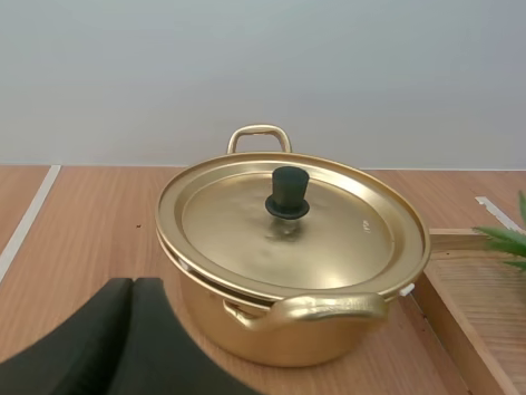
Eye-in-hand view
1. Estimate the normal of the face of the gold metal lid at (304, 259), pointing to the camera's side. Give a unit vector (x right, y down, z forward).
x=0.09, y=-0.87, z=-0.49
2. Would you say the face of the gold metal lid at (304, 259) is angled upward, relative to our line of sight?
Yes
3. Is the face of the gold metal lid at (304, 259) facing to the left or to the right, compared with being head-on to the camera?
Right
